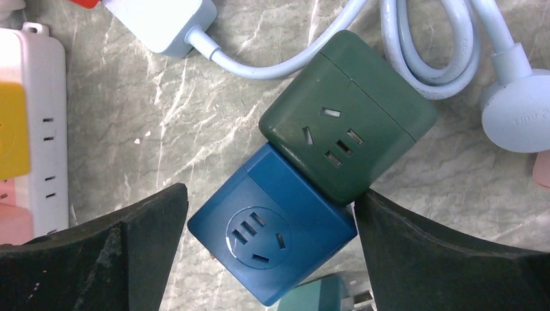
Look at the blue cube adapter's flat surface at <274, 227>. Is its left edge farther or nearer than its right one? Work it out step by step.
Normal (right, down, forward): (-0.15, 0.16, -0.98)
Result: farther
